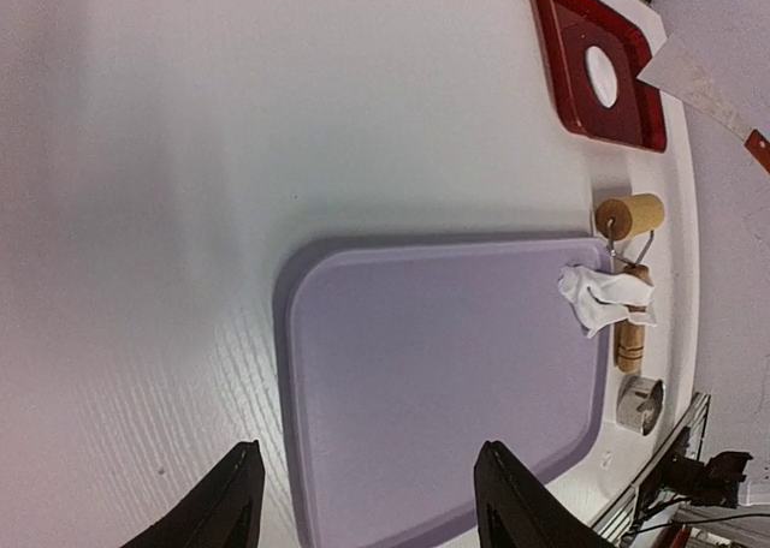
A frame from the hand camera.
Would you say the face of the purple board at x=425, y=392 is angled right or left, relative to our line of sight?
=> Right
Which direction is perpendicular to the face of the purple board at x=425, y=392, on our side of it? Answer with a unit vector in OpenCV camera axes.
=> x=0.52, y=0.06, z=-0.85
